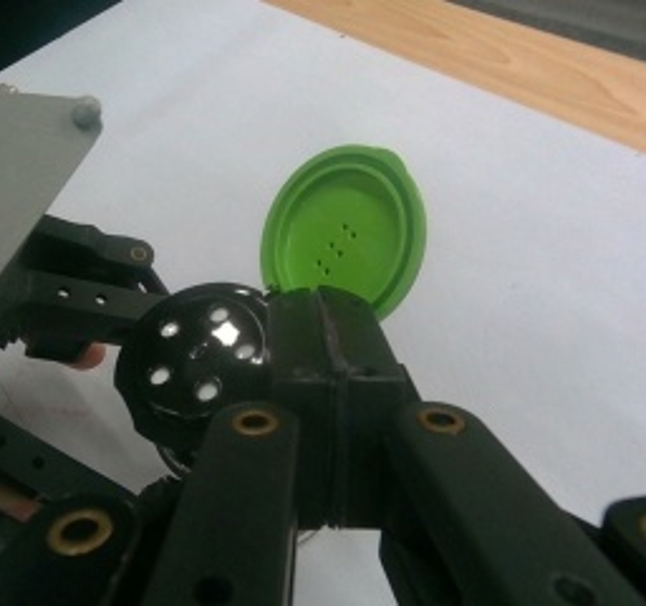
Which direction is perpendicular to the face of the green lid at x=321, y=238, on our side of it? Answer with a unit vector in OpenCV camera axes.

[-0.54, 0.07, -0.84]

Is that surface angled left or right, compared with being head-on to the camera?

Left

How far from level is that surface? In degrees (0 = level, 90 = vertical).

45 degrees

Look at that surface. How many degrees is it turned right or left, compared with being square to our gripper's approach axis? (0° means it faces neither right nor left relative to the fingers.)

40 degrees left

